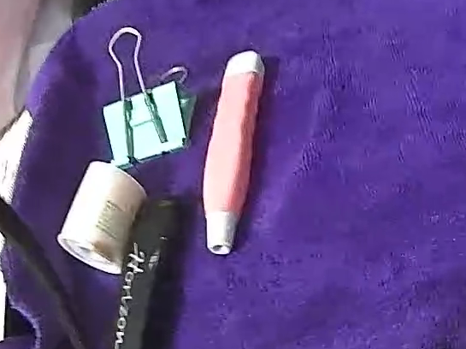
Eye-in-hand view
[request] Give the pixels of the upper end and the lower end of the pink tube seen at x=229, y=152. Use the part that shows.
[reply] x=251, y=51 and x=216, y=254
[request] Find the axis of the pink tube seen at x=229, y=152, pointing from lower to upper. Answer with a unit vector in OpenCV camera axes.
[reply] (0.12, -0.83, 0.54)
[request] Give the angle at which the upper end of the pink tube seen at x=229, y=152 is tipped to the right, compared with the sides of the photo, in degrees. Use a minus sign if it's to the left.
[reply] 10
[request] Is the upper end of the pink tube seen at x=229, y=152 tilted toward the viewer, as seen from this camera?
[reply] No
